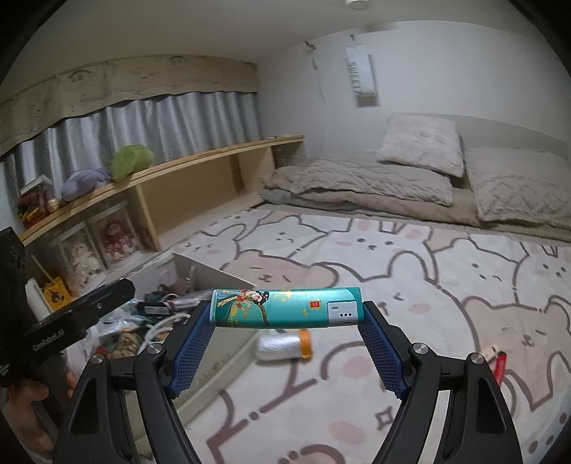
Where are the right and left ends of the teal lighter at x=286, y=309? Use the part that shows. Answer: x=363, y=307 and x=210, y=306
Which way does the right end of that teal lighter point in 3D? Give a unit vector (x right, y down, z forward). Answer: [1.00, 0.00, -0.03]
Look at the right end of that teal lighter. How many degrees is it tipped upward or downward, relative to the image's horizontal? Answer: 1° down
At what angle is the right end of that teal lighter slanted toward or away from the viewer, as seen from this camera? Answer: 1° toward
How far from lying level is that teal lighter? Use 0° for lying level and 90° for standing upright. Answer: 9°
